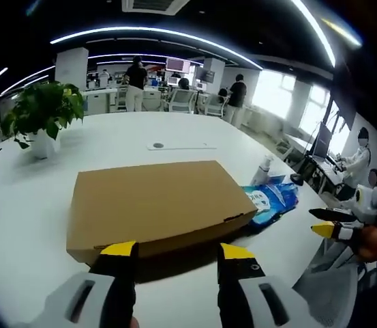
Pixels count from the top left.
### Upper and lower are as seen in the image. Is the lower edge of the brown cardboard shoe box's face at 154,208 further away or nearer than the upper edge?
nearer

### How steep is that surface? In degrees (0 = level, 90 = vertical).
0 deg

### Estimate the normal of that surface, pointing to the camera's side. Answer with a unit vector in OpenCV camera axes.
(0.19, -0.83, -0.52)

